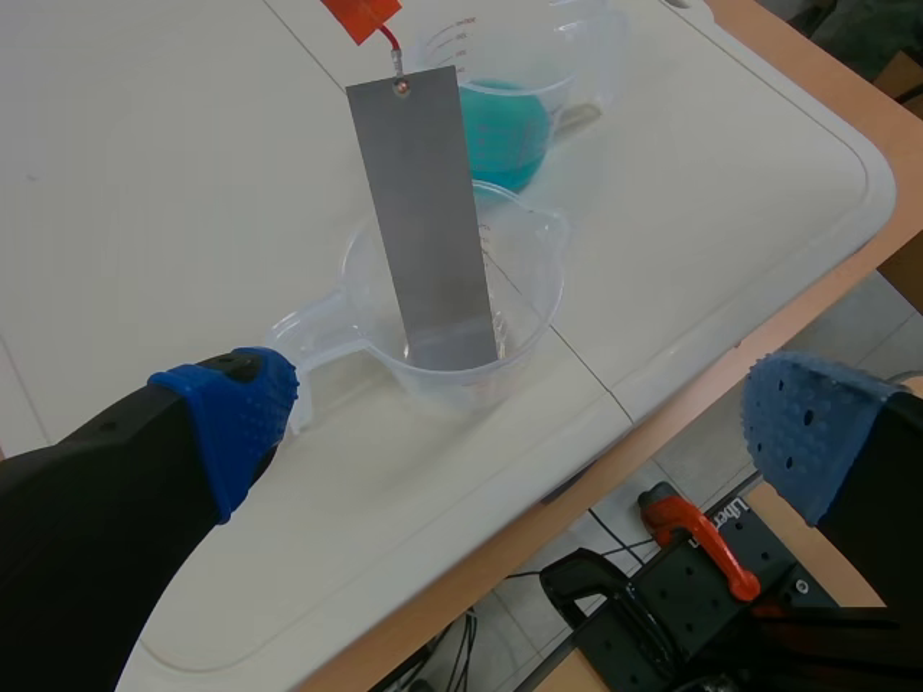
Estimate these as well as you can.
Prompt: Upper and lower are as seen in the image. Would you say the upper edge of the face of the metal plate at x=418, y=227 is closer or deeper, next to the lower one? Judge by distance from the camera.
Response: closer

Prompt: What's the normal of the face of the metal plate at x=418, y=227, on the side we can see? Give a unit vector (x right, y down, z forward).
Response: (0.16, 0.56, -0.81)

